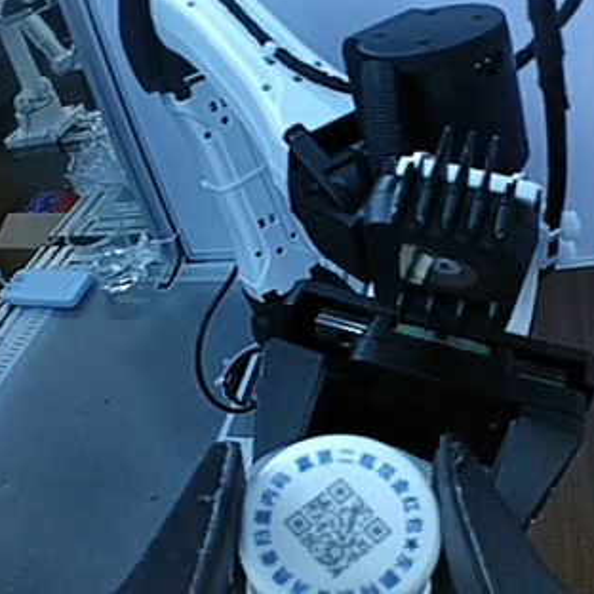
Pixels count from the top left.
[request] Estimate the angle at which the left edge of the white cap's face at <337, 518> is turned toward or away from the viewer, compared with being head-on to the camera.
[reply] 3° away
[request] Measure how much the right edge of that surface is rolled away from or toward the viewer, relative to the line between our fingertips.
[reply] 3° toward
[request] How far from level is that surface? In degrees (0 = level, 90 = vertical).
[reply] 25°
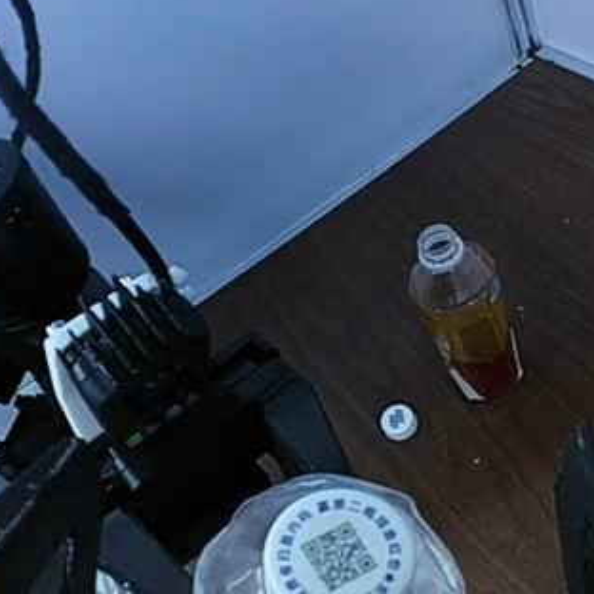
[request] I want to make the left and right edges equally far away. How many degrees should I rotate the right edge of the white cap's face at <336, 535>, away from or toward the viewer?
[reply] Turn it 5° toward the viewer
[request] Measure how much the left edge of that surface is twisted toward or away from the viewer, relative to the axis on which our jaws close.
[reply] 5° toward
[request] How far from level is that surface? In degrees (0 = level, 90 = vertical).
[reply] 28°
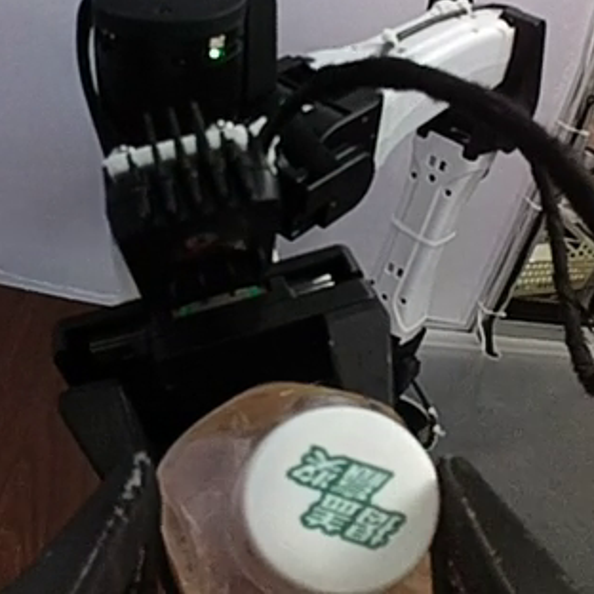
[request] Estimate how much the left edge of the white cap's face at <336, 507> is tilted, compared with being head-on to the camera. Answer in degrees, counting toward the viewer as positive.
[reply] 12
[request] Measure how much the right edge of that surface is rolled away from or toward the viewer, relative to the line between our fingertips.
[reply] 8° away
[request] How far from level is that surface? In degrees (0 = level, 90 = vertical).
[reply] 38°
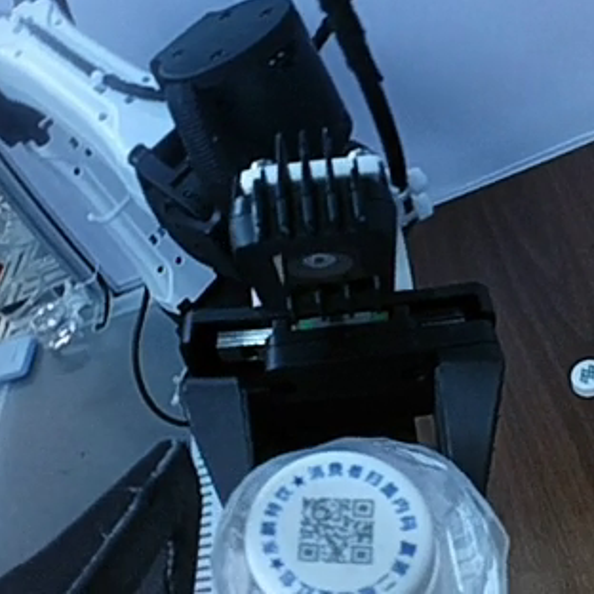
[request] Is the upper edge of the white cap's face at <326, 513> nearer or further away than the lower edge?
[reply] Further away
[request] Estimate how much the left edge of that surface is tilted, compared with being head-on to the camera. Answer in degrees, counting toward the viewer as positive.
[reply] -10
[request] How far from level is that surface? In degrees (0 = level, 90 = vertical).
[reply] 16°
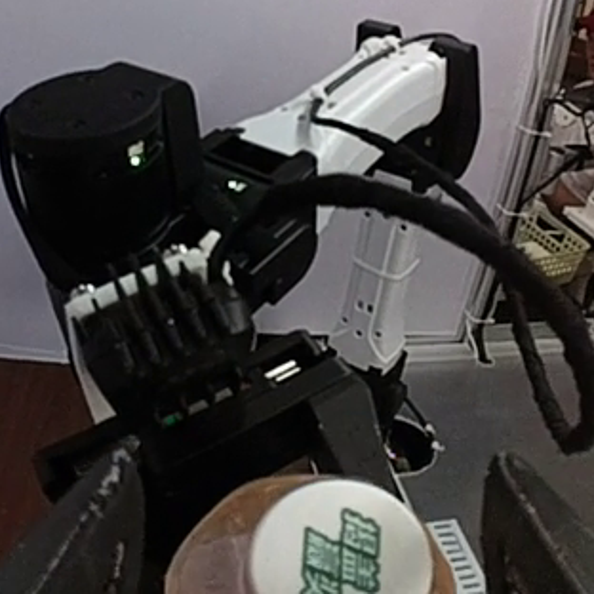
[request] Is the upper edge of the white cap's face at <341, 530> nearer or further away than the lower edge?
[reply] Further away
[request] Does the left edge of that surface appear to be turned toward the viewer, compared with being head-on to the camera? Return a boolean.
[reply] True
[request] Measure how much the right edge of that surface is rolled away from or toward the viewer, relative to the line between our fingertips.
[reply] 15° away
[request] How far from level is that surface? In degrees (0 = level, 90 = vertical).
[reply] 15°
